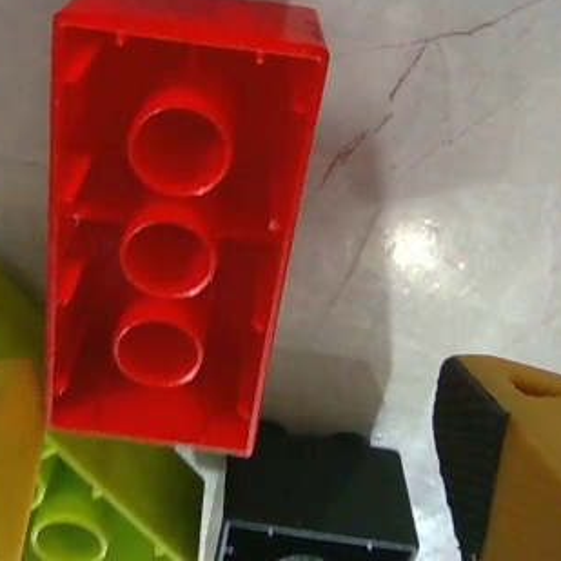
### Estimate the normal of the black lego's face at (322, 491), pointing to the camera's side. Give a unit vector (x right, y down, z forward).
x=0.19, y=-0.81, z=-0.56

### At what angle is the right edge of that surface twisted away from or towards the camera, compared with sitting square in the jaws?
away from the camera by 10 degrees

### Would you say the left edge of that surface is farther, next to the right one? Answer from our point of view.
no

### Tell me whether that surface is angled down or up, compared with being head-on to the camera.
up

